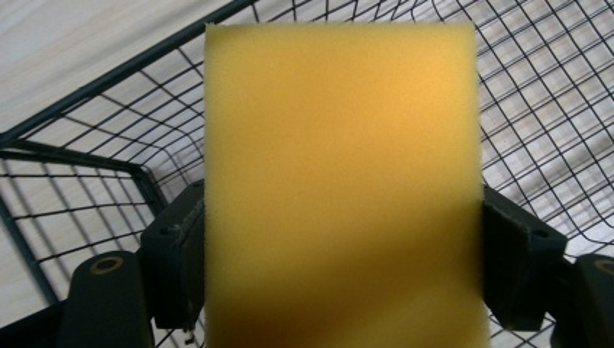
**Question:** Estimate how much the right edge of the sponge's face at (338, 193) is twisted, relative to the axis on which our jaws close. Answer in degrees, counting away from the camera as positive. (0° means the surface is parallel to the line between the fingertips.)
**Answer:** 3

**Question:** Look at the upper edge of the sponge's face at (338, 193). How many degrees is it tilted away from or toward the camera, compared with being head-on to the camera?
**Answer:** toward by 5 degrees

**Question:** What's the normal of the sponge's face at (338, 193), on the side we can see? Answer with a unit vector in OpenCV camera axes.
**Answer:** [0.05, 0.02, -1.00]

